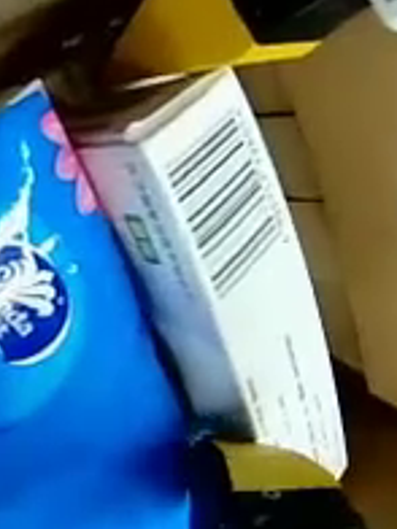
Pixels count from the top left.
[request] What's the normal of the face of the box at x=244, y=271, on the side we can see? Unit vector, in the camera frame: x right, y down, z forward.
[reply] [0.66, 0.09, -0.74]
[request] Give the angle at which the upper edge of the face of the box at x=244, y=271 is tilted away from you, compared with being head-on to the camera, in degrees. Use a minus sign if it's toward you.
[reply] -8
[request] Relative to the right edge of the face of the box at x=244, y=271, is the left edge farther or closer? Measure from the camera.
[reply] closer
